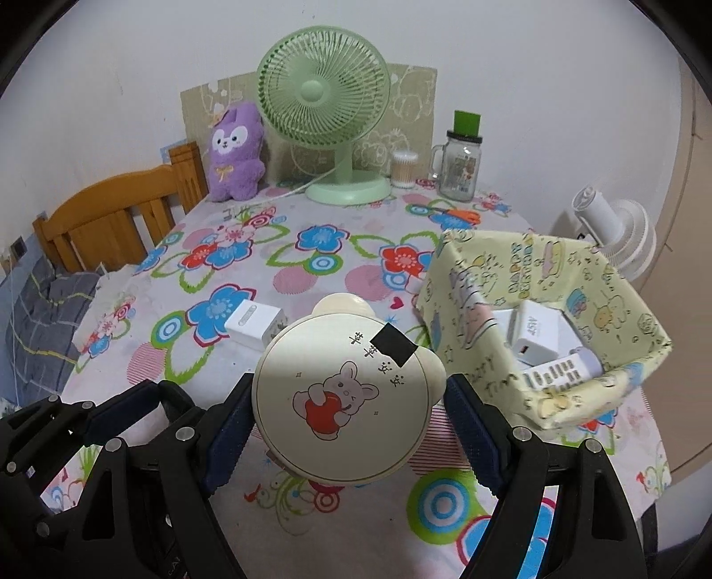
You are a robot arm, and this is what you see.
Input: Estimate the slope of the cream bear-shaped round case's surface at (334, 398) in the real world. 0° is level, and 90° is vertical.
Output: 20°
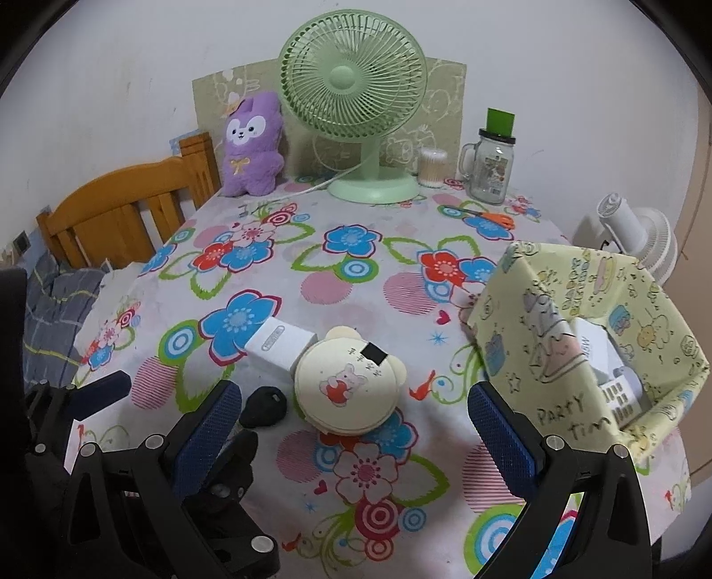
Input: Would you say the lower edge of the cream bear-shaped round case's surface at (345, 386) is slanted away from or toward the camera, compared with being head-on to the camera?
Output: toward
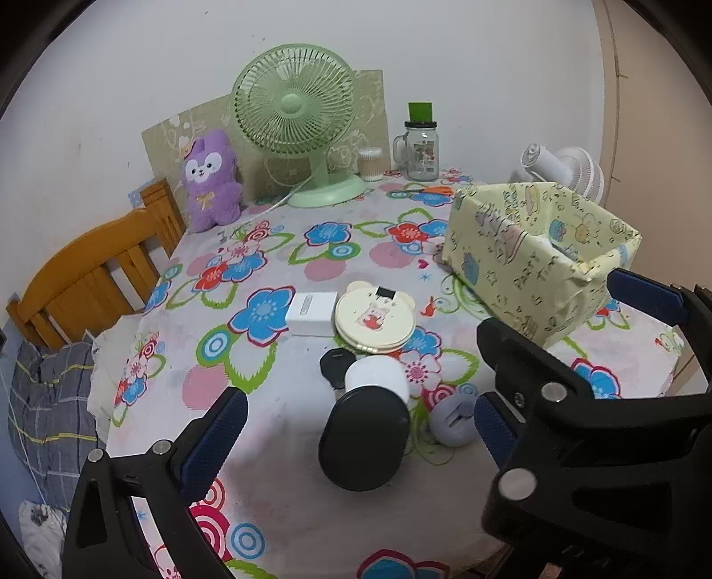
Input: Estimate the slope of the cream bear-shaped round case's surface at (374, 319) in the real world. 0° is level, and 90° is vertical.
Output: 14°
